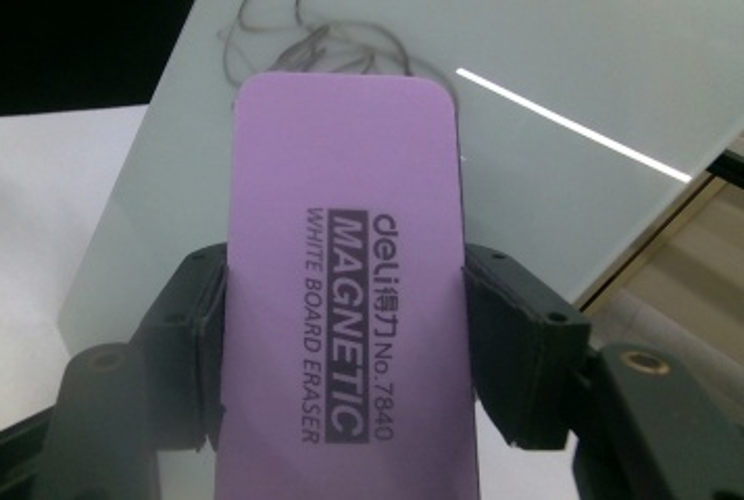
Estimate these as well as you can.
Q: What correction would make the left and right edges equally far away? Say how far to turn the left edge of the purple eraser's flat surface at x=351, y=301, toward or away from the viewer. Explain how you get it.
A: Normal (right, down, forward): x=0.12, y=-0.16, z=-0.98
Result: Turn it 4 deg away from the viewer.
